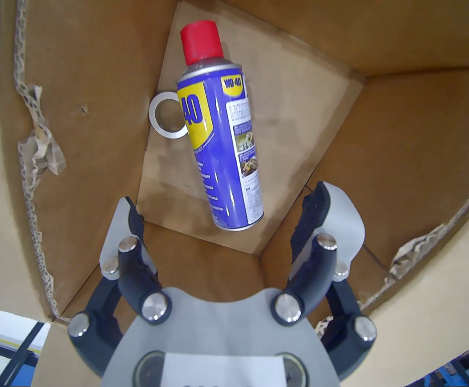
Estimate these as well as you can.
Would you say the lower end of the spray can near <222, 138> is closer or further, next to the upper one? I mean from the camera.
further
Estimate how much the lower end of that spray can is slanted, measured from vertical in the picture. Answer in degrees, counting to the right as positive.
11
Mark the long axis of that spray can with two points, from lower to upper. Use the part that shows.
<238, 230> and <199, 21>
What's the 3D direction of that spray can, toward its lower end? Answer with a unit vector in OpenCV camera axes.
x=0.15, y=0.89, z=0.43
